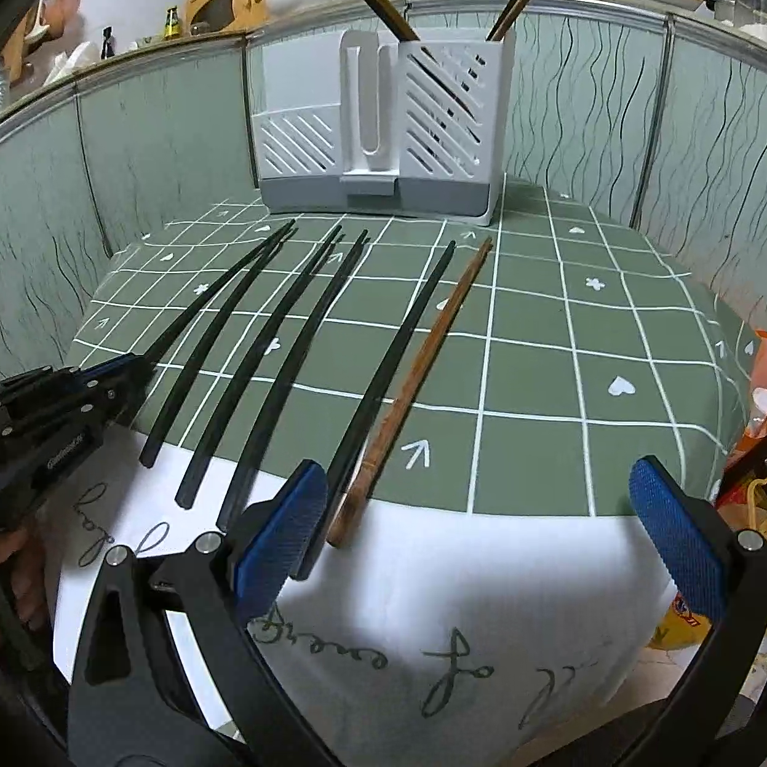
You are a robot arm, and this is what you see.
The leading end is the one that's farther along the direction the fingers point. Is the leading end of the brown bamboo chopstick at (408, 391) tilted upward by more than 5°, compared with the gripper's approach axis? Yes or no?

Yes

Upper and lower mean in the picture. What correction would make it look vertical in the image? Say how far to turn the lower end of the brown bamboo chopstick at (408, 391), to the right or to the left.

Turn it 27° right

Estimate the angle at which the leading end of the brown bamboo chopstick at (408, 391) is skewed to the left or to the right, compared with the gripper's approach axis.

17° right

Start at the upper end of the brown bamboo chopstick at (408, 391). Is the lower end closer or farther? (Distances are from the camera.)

Closer

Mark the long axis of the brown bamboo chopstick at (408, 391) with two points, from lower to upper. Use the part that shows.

(334, 546) and (489, 237)

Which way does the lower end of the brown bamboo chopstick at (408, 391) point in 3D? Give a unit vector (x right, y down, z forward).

(-0.41, 0.72, -0.57)

